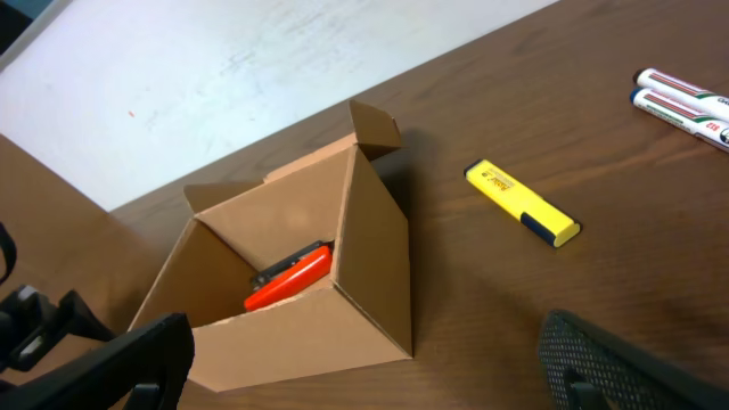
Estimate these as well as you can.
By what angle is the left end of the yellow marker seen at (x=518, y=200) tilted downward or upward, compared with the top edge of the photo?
37 deg up

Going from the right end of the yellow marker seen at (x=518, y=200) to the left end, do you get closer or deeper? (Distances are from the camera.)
deeper

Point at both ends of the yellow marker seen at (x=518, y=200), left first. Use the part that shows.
(x=469, y=163) and (x=571, y=240)

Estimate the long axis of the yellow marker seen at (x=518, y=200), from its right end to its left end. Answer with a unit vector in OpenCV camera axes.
x=-0.30, y=-0.49, z=0.82

